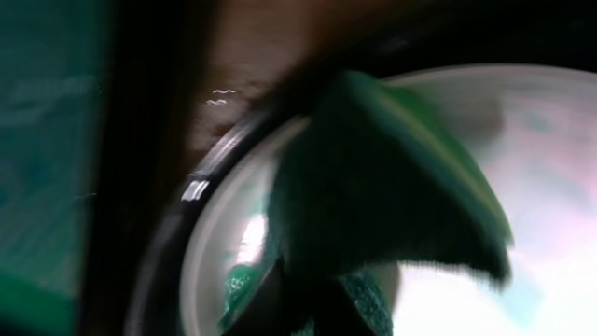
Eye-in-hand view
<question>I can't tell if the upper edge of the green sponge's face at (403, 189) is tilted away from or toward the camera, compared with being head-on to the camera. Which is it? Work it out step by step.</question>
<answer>Normal (right, down, forward): x=0.00, y=0.12, z=-0.99
Result: toward</answer>
